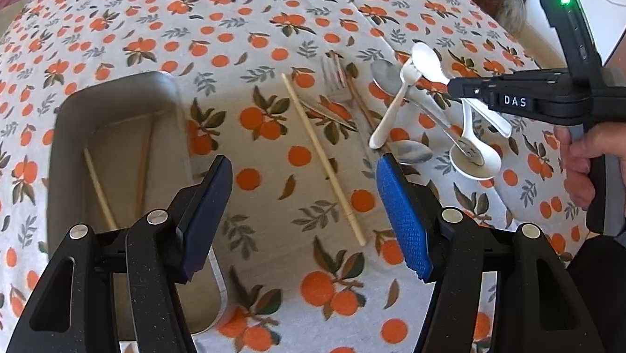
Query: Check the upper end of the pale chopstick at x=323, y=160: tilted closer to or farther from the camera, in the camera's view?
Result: Farther.
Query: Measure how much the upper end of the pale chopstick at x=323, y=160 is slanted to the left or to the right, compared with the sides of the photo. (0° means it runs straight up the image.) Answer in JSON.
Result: {"direction": "left", "degrees": 25}
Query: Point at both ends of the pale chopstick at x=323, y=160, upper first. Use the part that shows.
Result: x=283, y=73 and x=365, y=245
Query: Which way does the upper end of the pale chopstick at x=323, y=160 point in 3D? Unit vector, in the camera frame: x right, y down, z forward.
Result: [-0.37, -0.85, 0.37]
